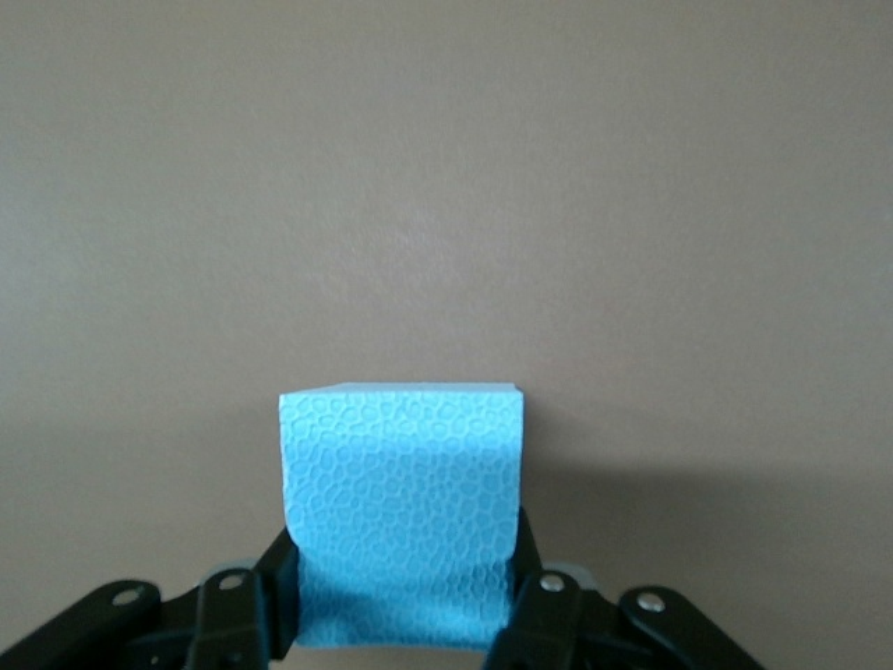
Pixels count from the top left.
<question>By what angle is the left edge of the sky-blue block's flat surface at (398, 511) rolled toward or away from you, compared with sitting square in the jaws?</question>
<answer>3 deg away from me</answer>
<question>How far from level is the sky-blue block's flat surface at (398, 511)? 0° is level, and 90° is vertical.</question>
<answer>8 deg</answer>
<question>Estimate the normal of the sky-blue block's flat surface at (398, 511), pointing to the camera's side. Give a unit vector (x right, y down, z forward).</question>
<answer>(-0.06, 0.05, -1.00)</answer>
